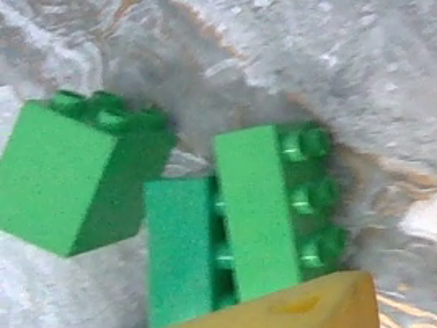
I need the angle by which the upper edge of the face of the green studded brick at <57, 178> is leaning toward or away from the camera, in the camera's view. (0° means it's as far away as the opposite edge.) 7° toward the camera
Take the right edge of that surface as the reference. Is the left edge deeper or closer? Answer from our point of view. Deeper
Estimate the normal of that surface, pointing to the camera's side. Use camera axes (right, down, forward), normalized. x=-0.49, y=0.09, z=-0.87
